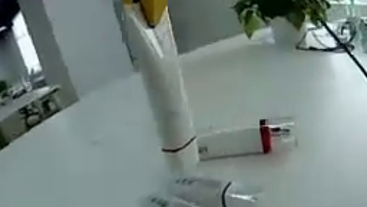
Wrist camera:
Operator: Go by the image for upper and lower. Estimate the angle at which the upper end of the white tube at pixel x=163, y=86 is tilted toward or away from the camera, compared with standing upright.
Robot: 2 deg away
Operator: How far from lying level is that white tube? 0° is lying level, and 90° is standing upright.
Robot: 87 deg
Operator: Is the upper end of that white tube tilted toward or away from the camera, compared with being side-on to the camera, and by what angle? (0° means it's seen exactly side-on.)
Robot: 11 deg toward
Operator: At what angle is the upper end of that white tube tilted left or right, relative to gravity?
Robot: 2 deg right
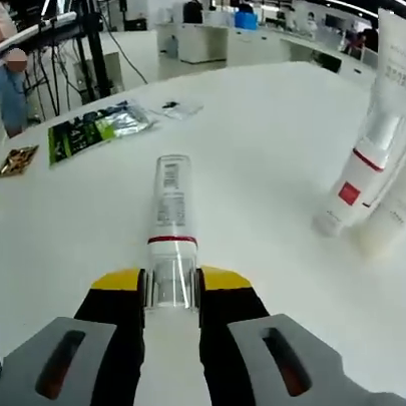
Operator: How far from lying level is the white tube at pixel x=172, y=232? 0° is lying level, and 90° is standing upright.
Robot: 0 deg
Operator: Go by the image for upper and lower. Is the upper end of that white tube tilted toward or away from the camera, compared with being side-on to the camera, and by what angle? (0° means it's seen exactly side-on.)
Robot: 37 deg away
